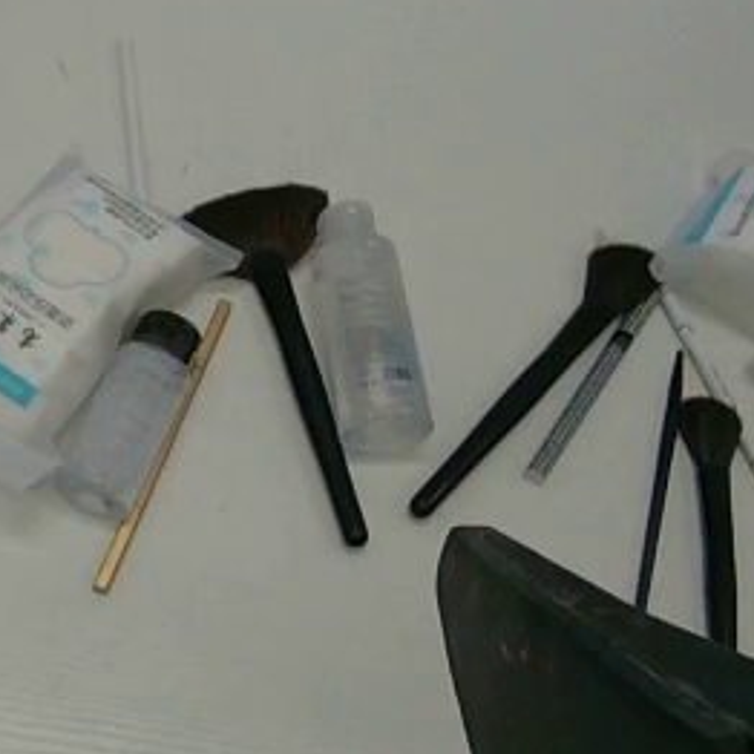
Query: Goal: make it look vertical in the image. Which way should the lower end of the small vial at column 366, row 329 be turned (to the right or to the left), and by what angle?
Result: turn it left by 11 degrees
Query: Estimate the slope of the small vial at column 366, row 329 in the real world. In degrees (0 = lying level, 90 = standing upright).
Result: 2 degrees
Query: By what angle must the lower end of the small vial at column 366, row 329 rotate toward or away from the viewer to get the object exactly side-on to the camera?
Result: turn it away from the viewer by 32 degrees
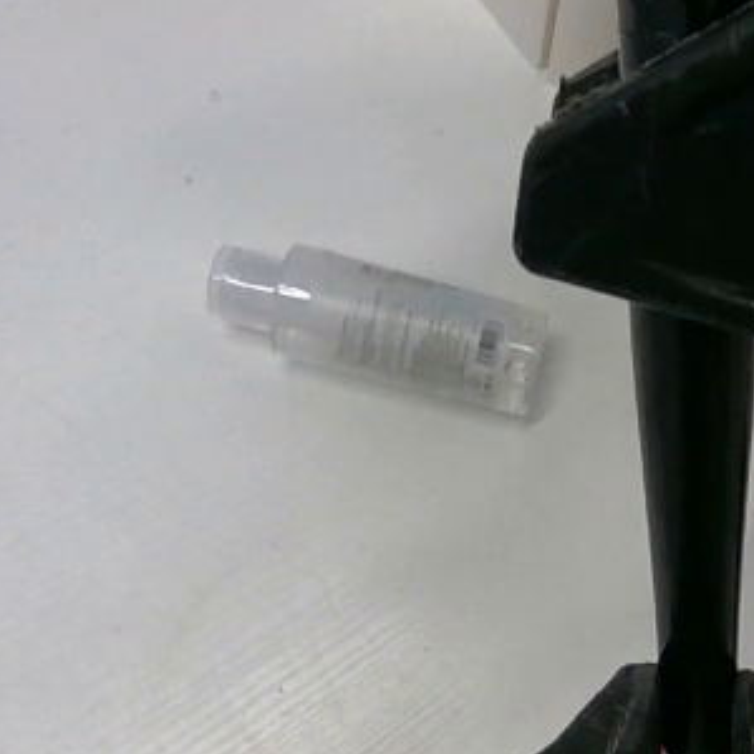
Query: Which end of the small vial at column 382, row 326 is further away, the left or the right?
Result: left
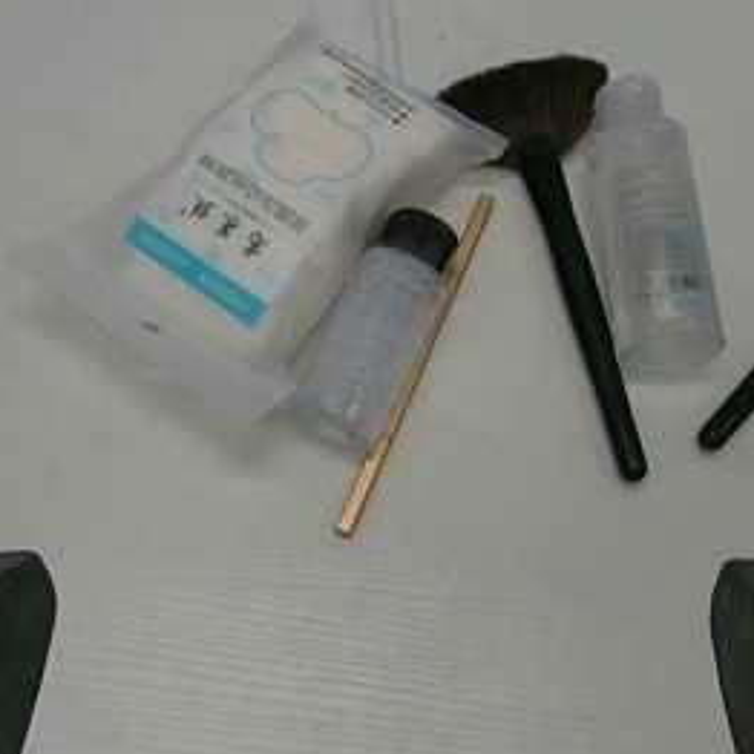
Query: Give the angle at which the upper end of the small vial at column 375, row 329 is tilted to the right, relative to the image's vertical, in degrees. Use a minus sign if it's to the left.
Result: 25
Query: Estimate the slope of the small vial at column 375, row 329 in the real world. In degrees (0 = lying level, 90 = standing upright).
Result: 1 degree
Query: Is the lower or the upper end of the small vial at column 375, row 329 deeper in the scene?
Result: upper
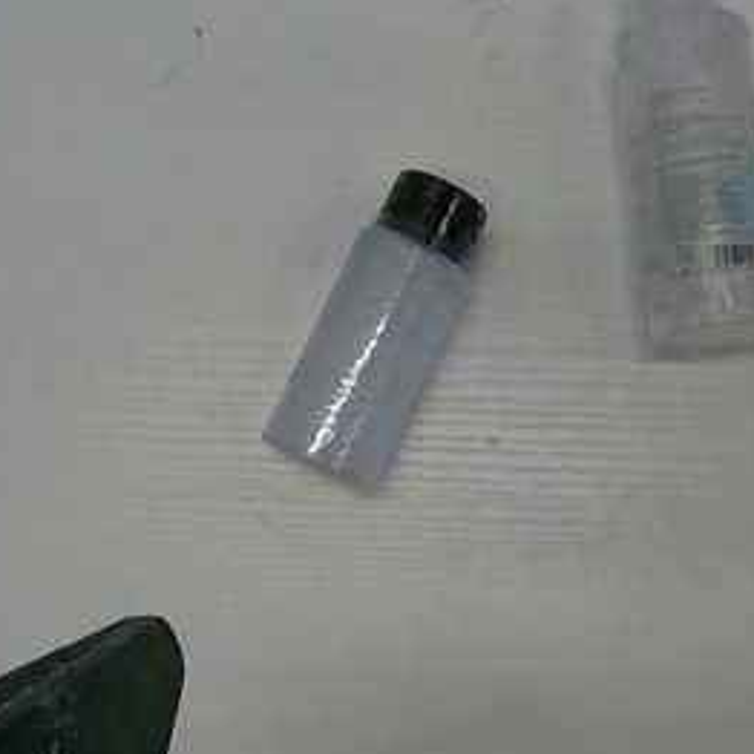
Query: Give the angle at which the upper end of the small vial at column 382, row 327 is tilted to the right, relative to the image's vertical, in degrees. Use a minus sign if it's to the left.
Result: 25
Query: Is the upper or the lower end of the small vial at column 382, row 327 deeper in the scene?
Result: upper
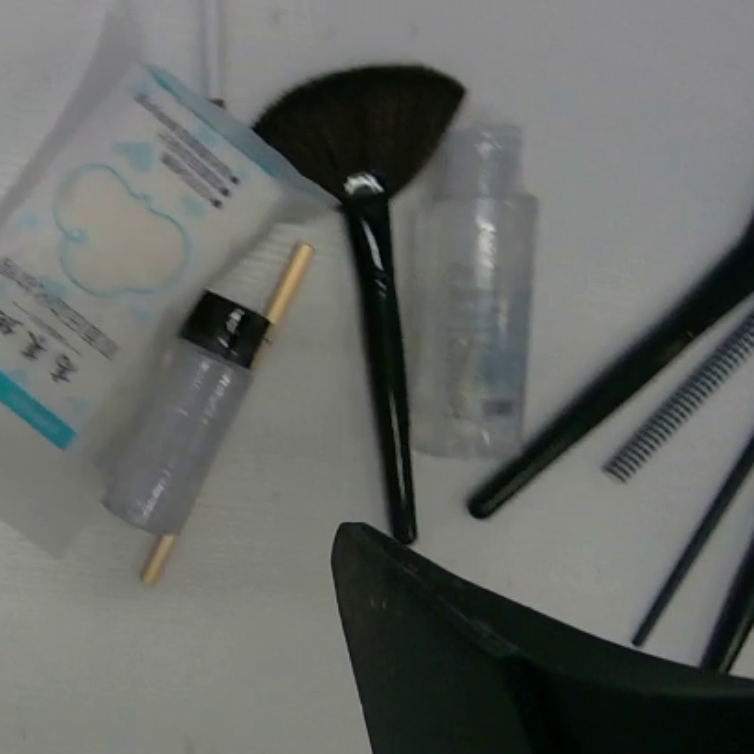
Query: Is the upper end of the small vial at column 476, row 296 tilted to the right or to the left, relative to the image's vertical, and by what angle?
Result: right by 3 degrees
